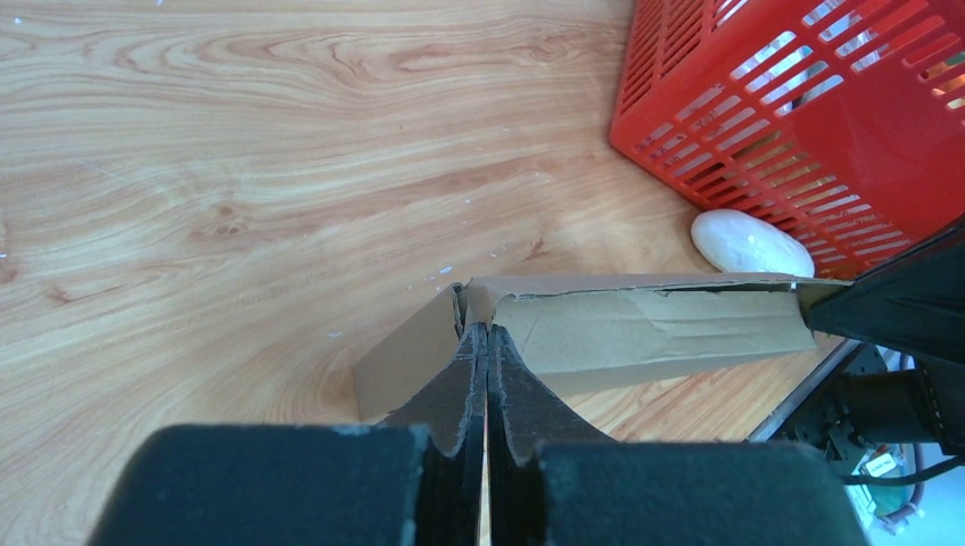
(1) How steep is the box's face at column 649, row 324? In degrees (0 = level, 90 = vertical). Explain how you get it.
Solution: Normal (right, down, forward): x=0.48, y=-0.26, z=-0.84
Up: x=0.47, y=-0.31, z=-0.83
Result: 3°.
